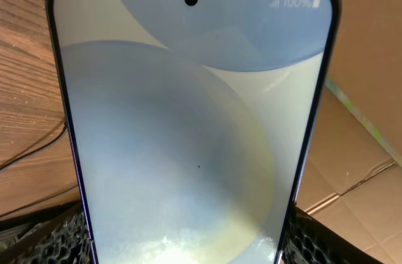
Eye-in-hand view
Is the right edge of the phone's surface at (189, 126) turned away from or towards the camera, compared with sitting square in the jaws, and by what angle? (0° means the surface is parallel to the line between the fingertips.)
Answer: 1° towards the camera
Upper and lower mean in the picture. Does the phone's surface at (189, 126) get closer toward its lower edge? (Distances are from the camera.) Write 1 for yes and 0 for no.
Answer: 0
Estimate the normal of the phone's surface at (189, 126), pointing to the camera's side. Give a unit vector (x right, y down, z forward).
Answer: (0.02, 0.37, -0.93)
